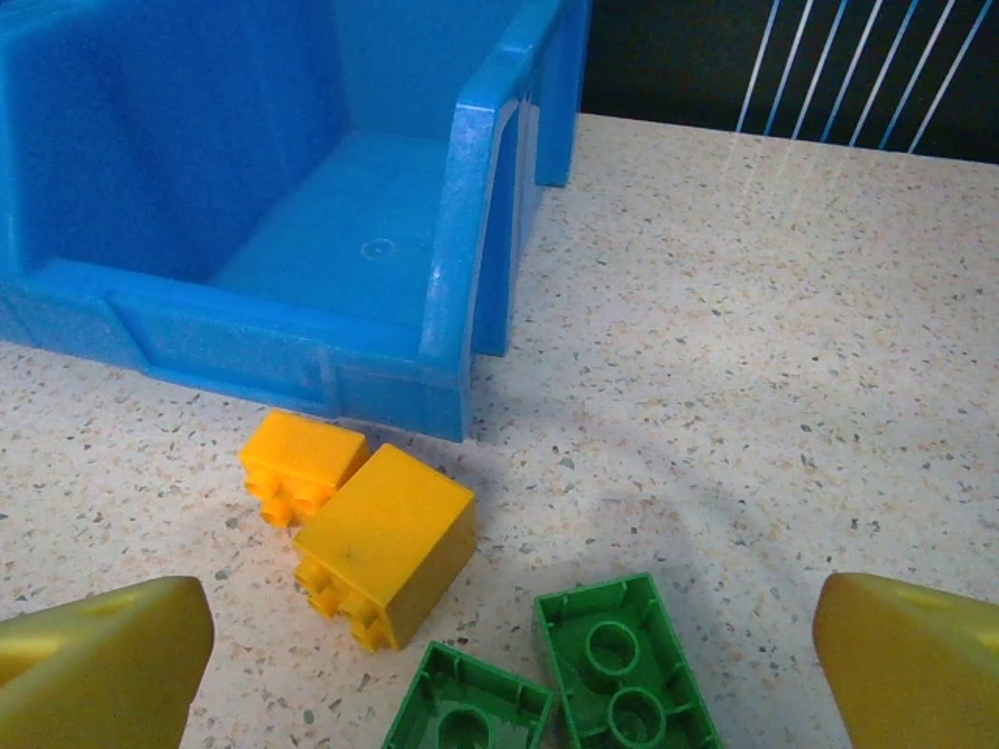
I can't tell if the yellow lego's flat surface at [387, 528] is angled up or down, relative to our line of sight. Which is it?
Up
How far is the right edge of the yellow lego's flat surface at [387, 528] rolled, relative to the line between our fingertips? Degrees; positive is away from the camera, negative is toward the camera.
3
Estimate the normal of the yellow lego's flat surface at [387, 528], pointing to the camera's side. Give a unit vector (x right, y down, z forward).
x=0.03, y=-0.67, z=-0.74
